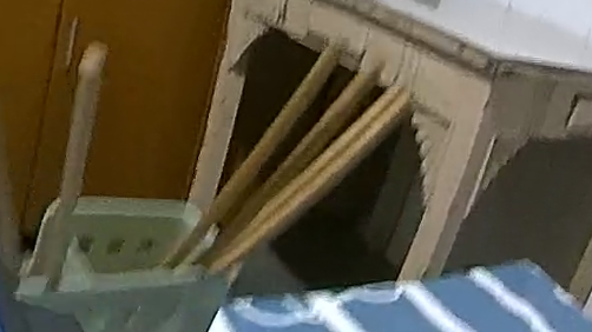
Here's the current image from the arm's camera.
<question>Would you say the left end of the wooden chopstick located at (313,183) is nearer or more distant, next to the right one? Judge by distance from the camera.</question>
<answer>More distant.</answer>
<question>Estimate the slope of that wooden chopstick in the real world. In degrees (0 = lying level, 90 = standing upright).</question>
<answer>60°.</answer>
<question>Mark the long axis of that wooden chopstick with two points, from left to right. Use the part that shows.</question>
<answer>(211,271) and (408,90)</answer>
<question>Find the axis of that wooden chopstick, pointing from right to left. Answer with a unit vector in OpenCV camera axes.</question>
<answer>[-0.73, 0.64, 0.23]</answer>
